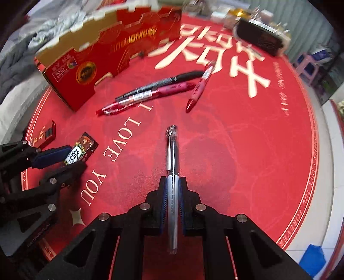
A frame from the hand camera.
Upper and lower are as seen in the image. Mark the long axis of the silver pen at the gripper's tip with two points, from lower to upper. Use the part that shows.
173,254 and 173,125
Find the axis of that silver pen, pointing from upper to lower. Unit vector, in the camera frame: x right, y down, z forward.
[0.00, 0.89, -0.45]
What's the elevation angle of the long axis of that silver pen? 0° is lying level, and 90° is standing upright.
3°
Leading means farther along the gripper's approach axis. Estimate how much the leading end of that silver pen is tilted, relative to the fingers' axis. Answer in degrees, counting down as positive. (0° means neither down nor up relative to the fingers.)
-51
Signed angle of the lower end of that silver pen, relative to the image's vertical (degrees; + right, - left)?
0
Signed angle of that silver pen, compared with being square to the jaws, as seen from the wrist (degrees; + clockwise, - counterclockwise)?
0
